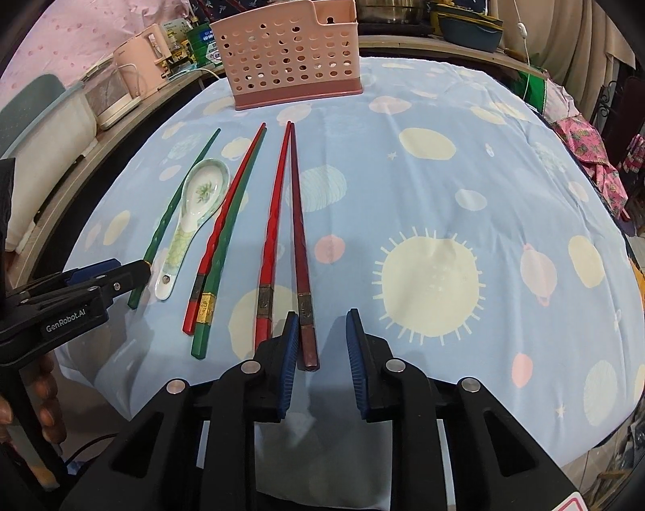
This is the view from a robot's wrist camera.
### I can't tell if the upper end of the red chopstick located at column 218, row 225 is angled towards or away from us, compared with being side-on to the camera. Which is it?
away from us

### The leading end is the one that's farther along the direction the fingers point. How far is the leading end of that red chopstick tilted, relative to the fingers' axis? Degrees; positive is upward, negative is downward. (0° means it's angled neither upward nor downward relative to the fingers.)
42

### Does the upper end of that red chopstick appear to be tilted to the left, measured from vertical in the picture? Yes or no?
no

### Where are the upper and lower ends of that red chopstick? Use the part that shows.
column 264, row 122 and column 186, row 334

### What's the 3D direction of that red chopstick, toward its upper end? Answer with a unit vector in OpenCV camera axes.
[0.05, -0.83, 0.55]

